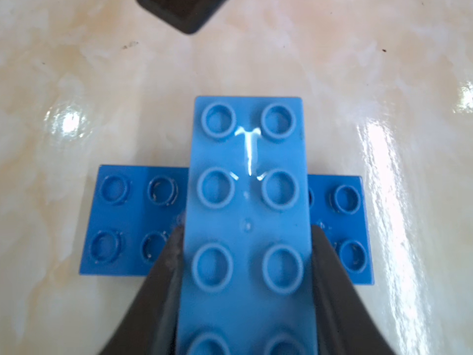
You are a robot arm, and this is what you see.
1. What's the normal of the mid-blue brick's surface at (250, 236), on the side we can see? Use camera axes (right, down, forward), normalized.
(0.02, -0.13, -0.99)
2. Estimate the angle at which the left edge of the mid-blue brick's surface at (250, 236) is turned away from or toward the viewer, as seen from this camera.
3 degrees toward
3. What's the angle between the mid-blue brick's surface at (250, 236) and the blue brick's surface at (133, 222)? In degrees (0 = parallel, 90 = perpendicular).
7 degrees
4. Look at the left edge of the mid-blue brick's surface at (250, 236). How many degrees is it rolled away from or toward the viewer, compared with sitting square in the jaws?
3 degrees toward
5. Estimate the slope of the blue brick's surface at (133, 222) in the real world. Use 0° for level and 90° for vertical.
6 degrees
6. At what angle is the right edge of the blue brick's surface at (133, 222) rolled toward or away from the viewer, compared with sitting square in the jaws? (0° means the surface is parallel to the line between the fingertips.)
0 degrees
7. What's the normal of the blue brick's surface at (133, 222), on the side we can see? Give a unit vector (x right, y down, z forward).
(-0.03, -0.02, -1.00)
